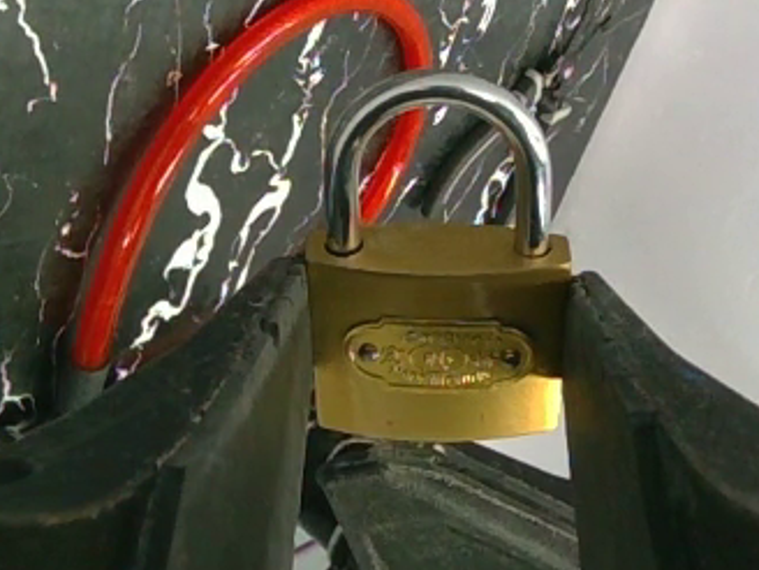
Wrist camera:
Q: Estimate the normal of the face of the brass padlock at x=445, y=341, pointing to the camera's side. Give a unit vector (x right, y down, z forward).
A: [-0.04, 0.40, -0.91]
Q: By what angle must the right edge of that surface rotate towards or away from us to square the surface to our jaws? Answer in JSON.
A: {"turn": "towards", "degrees": 1}
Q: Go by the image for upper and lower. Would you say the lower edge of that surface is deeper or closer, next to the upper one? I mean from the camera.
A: deeper
